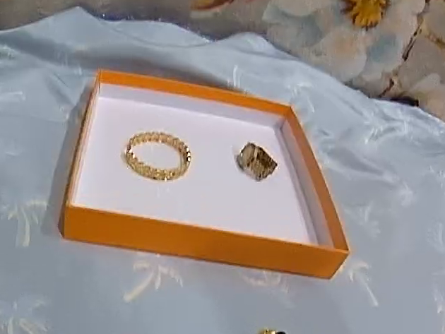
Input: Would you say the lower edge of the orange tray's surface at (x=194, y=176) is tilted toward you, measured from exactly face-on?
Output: yes
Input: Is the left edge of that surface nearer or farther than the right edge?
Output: nearer
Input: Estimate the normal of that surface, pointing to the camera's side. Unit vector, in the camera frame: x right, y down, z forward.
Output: x=0.29, y=-0.77, z=-0.57
